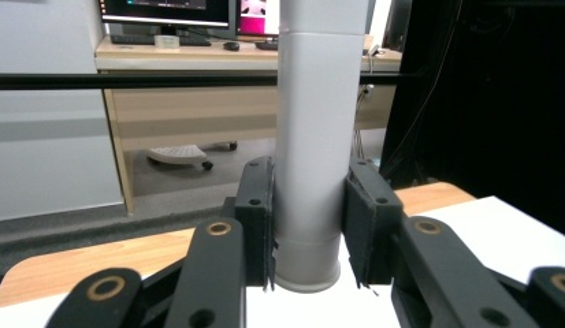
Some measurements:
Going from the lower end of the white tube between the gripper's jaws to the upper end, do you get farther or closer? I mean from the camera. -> closer
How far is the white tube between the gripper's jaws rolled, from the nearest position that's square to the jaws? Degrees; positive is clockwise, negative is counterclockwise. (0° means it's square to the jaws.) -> 3
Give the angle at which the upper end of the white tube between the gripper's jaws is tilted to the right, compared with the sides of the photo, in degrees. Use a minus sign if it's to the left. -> 5
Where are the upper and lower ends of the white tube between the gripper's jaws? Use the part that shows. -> 326,0 and 300,291
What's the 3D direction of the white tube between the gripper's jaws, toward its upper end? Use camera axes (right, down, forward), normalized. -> (0.06, -0.96, -0.26)
